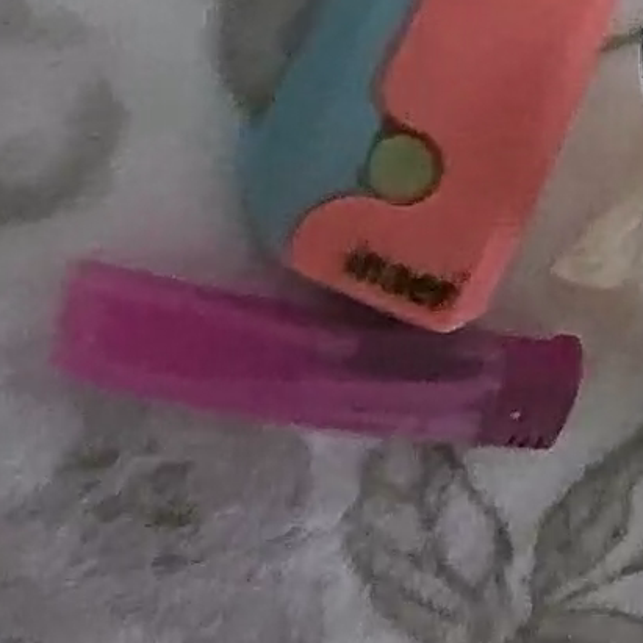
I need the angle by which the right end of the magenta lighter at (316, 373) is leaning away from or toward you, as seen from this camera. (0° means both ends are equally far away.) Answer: Away by 13 deg.
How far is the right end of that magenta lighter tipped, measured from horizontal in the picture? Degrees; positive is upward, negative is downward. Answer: -10
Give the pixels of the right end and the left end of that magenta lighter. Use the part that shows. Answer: (580, 402) and (57, 313)
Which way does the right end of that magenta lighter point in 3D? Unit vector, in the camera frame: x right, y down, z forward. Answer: (0.96, 0.19, 0.20)
